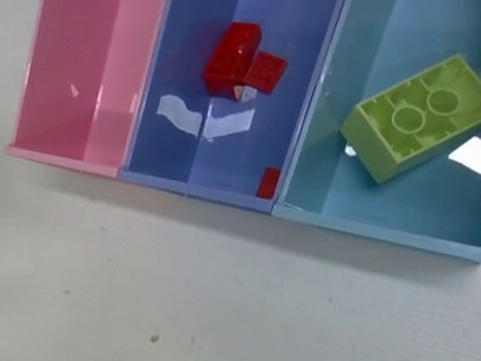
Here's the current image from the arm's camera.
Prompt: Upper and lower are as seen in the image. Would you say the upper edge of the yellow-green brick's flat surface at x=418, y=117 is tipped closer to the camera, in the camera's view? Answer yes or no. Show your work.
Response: Normal (right, down, forward): [0.17, -0.42, -0.89]
Result: no

